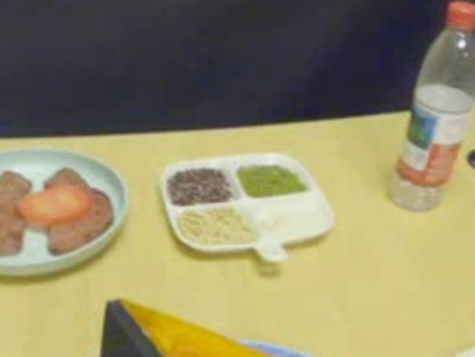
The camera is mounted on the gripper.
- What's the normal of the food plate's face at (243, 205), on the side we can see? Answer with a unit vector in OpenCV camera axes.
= x=0.07, y=-0.80, z=-0.60
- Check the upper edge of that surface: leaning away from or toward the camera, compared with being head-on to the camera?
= away from the camera
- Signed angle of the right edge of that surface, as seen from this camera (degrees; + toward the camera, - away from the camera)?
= -8
